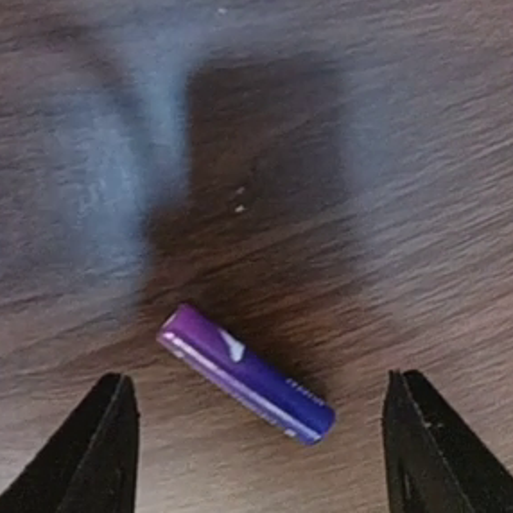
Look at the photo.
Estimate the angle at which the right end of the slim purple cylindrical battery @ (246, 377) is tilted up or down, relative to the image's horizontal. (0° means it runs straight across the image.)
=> 36 degrees down
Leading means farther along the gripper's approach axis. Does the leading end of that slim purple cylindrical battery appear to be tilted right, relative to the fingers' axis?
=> nope
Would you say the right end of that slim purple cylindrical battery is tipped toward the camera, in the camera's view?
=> nope
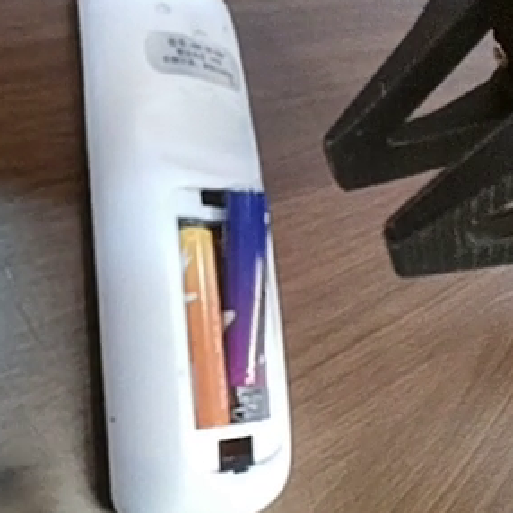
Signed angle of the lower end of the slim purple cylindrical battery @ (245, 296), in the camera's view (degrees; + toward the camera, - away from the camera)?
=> 7
